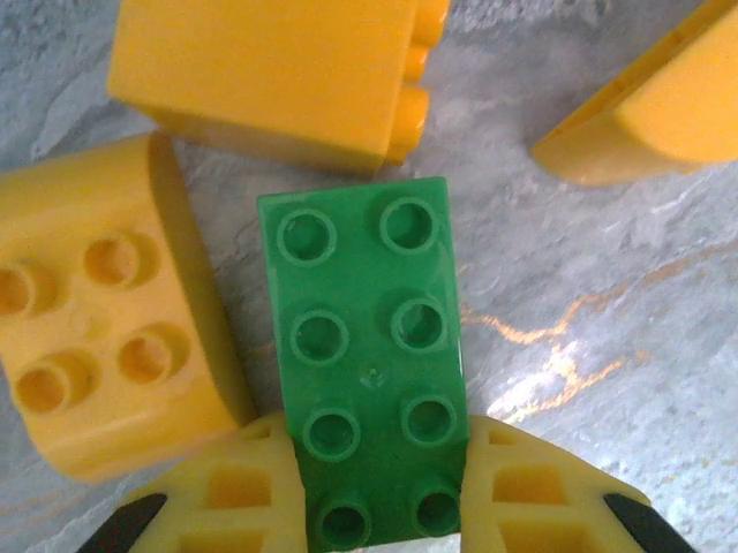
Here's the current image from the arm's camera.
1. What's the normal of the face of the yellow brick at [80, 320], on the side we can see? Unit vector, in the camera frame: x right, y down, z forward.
[0.09, 0.06, -0.99]
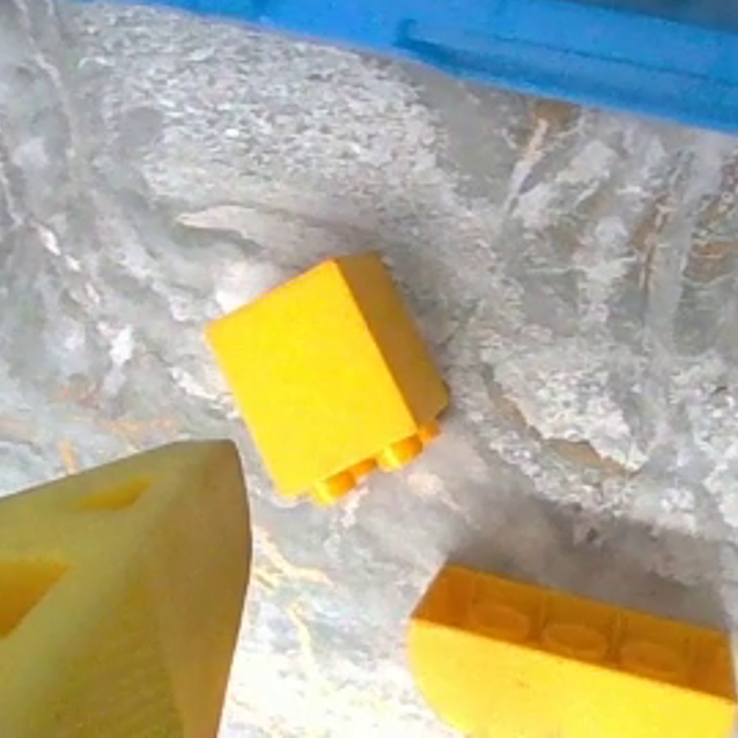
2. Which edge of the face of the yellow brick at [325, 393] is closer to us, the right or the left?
right
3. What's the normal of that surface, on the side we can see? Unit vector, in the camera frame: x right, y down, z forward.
[-0.28, 0.17, -0.95]
